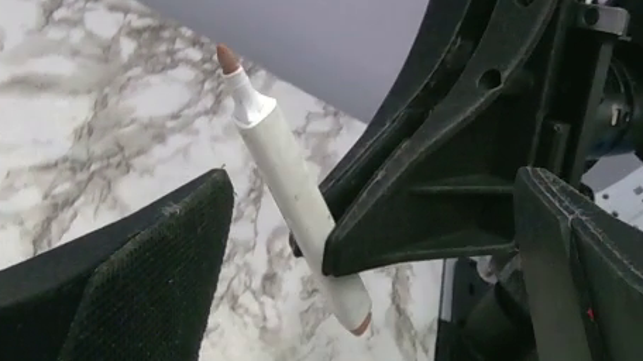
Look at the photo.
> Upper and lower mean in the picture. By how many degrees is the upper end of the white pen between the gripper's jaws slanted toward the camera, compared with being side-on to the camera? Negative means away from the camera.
37
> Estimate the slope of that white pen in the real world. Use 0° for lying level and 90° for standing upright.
47 degrees.
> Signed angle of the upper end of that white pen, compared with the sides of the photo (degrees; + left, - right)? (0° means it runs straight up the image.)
25
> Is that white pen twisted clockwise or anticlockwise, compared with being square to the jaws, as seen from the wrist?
Anticlockwise.
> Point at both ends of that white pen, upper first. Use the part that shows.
(223, 43) and (360, 335)
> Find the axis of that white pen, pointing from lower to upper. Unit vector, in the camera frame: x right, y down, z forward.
[-0.33, -0.75, -0.58]
